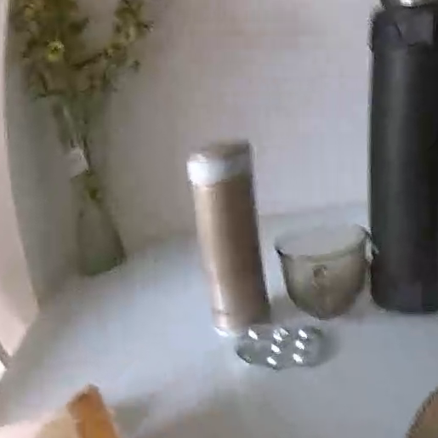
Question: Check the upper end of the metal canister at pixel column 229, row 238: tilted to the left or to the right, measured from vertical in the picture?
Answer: left

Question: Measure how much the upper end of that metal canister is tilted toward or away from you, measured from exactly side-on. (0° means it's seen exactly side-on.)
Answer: 18° toward

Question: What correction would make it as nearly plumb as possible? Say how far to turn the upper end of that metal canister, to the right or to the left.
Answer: 0°

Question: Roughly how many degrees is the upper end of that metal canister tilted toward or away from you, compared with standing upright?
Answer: 0°

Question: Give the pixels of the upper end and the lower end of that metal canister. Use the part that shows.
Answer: column 219, row 143 and column 246, row 332

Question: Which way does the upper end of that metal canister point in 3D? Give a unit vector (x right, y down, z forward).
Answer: [-0.18, -0.95, -0.26]

